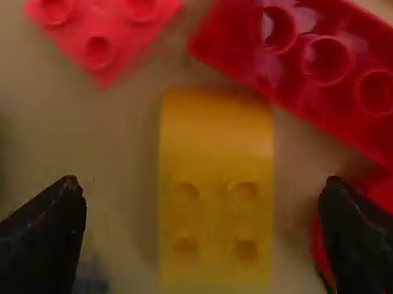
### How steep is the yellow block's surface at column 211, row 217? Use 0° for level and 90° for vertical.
1 degree

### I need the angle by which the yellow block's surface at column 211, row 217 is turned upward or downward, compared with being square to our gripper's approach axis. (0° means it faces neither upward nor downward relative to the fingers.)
Up by 21 degrees

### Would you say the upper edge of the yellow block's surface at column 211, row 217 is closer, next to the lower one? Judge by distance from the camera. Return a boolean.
True

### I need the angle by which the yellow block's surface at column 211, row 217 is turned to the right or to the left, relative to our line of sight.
Left by 1 degree

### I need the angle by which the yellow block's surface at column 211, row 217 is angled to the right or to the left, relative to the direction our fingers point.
Left by 3 degrees

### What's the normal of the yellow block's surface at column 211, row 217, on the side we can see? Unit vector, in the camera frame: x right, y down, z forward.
(-0.05, 0.32, -0.95)

